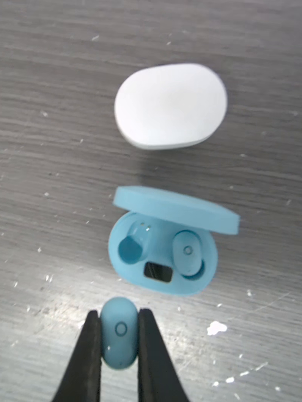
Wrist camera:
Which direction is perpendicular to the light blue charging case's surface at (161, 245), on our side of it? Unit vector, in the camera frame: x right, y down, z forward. [-0.02, 0.06, -1.00]
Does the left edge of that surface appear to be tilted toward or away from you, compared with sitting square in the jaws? away
